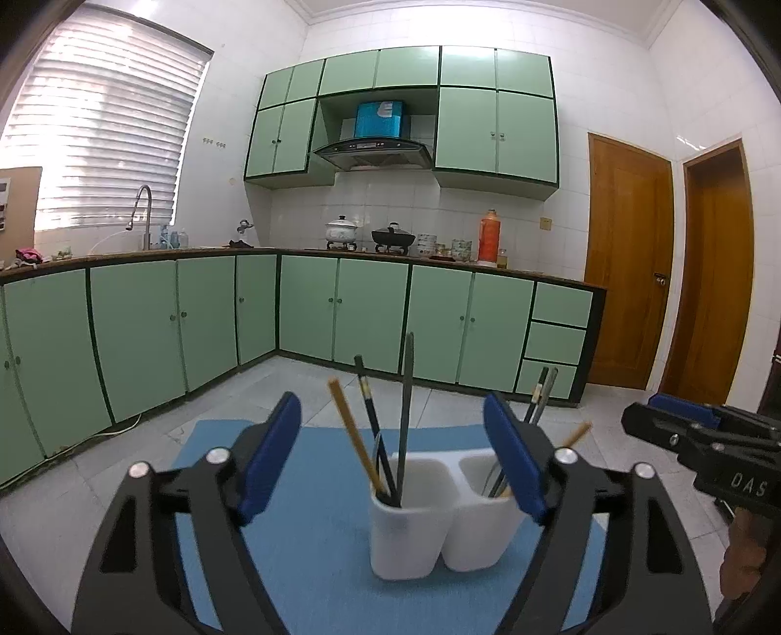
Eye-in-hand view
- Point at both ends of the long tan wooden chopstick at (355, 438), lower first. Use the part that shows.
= (382, 496) and (331, 378)
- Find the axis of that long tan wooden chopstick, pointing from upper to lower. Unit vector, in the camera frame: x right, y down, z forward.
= (0.24, 0.92, 0.32)
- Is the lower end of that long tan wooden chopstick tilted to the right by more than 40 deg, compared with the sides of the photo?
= no
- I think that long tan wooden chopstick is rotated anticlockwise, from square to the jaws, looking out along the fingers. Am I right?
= yes
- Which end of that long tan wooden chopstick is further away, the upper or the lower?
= lower
